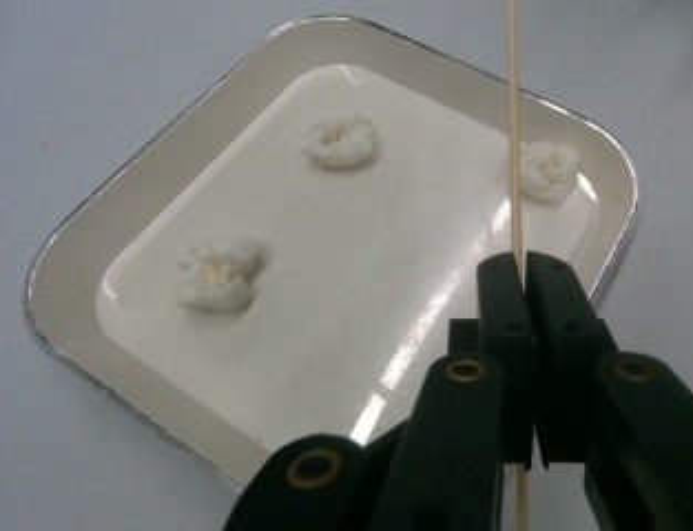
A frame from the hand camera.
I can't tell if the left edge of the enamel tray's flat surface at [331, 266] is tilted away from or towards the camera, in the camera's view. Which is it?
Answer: Away
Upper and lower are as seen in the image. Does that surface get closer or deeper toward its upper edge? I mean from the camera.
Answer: Deeper
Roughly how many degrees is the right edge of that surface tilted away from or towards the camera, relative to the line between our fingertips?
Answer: Away by 1 deg
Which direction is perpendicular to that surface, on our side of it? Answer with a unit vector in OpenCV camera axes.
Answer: [-0.21, -0.41, -0.89]
